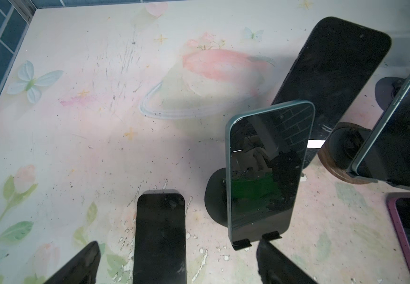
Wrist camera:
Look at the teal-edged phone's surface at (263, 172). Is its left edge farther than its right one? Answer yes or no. No.
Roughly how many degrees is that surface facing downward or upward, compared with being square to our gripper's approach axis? 1 degree down.
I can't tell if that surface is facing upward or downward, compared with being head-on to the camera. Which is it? Down.
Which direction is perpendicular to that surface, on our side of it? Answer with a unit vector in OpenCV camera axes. (0.29, 0.39, -0.87)
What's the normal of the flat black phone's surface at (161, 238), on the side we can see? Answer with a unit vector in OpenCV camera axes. (0.09, -0.37, -0.92)
